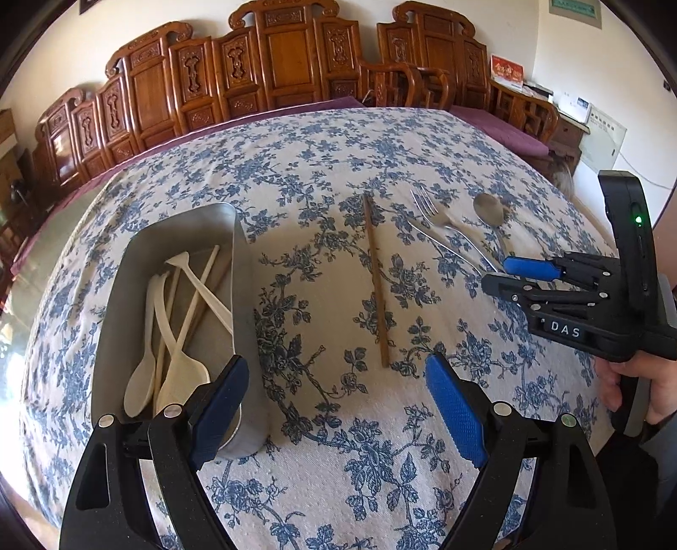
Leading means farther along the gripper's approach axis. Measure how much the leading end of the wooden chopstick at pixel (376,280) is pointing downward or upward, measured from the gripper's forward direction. Up by 38°
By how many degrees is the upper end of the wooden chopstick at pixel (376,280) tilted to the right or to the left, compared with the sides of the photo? Left by 7°
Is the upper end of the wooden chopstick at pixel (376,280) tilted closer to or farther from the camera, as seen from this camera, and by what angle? Farther by 43°
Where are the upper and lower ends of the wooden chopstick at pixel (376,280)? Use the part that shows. (364,192) and (386,368)
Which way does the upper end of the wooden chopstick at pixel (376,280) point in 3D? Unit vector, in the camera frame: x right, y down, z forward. [-0.01, -0.77, 0.63]
